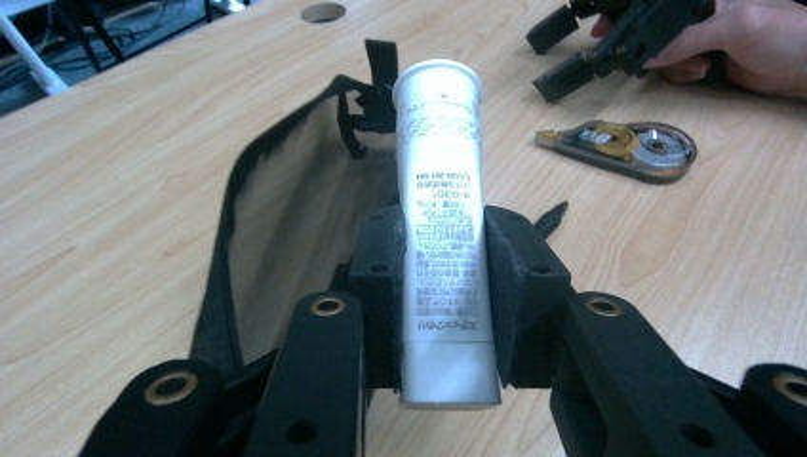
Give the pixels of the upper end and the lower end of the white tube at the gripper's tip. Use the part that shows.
column 435, row 59 and column 452, row 406
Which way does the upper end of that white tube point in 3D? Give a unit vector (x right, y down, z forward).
(-0.01, -0.92, 0.40)
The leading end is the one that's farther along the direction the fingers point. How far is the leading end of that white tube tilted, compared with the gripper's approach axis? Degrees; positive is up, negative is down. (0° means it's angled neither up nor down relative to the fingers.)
49
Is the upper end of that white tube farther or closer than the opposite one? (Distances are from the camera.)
farther
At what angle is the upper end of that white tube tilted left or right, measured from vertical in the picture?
3 degrees left
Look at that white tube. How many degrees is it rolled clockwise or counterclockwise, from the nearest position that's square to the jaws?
0 degrees
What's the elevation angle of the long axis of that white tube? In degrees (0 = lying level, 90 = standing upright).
14 degrees
